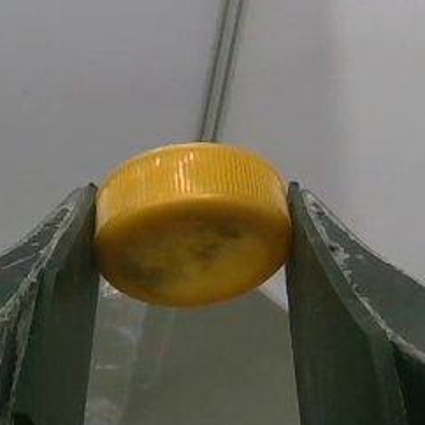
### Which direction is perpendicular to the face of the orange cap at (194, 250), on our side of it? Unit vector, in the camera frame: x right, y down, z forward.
[0.10, 0.78, -0.62]

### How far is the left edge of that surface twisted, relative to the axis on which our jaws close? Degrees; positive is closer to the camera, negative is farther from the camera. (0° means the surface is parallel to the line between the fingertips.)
5

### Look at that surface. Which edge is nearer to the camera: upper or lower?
The upper edge.

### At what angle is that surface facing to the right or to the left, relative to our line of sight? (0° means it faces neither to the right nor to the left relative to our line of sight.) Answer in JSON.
{"direction": "right", "degrees": 8}

